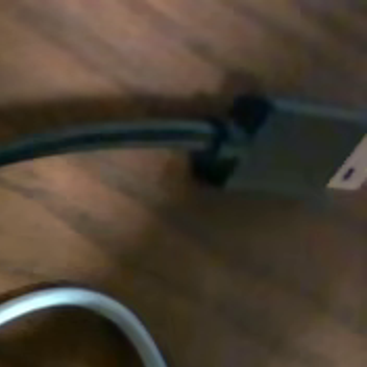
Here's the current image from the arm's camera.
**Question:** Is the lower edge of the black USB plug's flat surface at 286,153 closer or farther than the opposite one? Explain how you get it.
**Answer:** Normal (right, down, forward): [0.71, 0.41, -0.56]
Result: farther

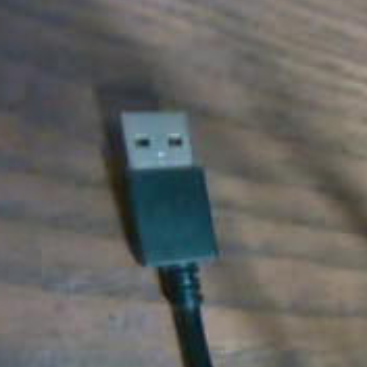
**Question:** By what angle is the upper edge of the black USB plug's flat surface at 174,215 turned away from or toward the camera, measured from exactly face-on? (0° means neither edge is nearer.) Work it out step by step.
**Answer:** Normal (right, down, forward): [0.27, -0.15, -0.95]
Result: 7° away from the camera

